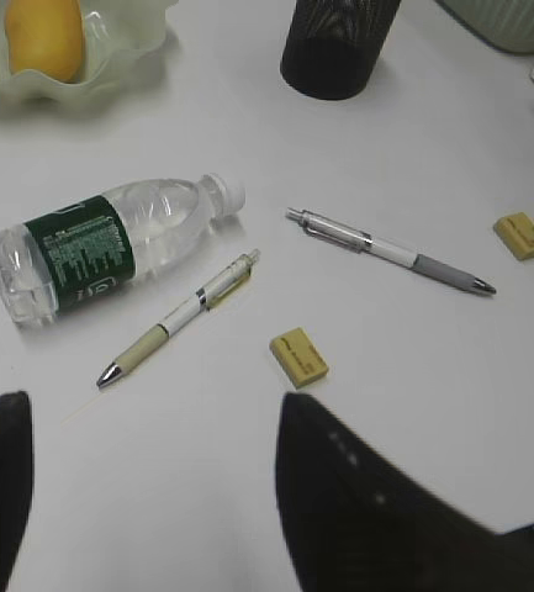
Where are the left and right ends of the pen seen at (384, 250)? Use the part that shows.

(286, 212) and (495, 293)

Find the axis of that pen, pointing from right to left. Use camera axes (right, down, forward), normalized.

[-0.92, -0.40, 0.05]

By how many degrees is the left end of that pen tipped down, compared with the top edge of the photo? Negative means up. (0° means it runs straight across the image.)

-21

